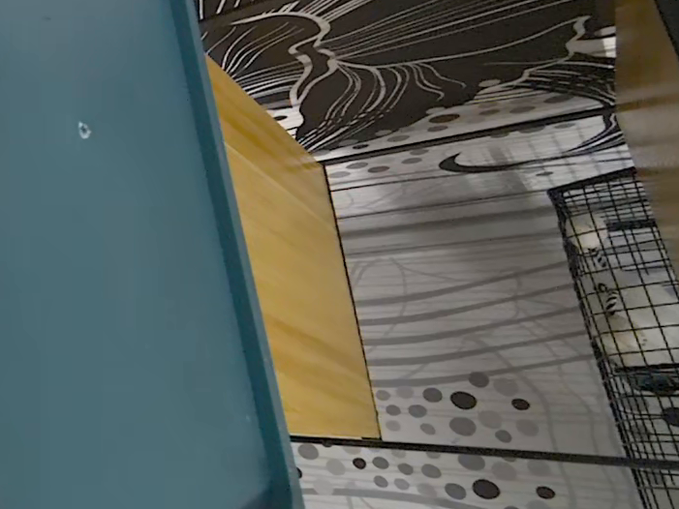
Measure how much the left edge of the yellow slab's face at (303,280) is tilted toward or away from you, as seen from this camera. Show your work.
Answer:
Normal (right, down, forward): x=0.97, y=-0.17, z=-0.17
Result: Toward me by 78°
